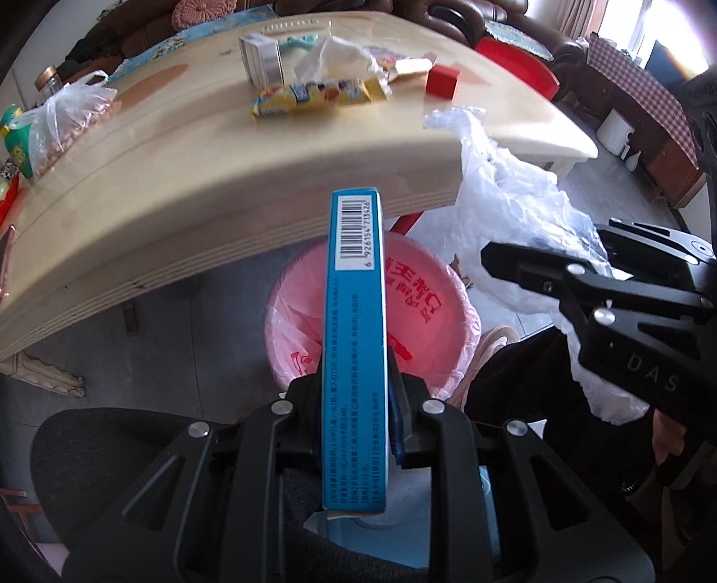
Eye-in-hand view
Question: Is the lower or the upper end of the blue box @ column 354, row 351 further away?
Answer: Upper

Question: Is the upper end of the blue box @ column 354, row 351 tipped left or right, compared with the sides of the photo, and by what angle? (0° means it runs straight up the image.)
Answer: 0 degrees

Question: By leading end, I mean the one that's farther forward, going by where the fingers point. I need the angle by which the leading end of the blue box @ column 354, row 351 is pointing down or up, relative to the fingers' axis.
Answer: 50 degrees up

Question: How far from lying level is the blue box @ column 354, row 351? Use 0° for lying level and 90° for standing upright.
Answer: 0 degrees

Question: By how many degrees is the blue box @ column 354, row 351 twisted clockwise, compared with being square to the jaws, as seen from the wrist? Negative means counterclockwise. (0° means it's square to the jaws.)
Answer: 0

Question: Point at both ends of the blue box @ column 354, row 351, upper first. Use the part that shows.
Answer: column 356, row 187 and column 354, row 513

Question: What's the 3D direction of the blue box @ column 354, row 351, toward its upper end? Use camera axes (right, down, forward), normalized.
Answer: [0.00, -0.91, 0.41]

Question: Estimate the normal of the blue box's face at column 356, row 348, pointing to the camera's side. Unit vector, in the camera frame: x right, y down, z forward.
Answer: [-0.06, -0.41, -0.91]

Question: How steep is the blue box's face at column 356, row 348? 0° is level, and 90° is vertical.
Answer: 6 degrees

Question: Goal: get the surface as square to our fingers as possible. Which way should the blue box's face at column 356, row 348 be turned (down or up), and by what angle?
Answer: Turn it 40 degrees down

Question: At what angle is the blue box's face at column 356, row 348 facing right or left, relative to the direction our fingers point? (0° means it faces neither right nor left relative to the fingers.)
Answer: 5 degrees left

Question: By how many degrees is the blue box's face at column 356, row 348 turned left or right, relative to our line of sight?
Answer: 4 degrees left

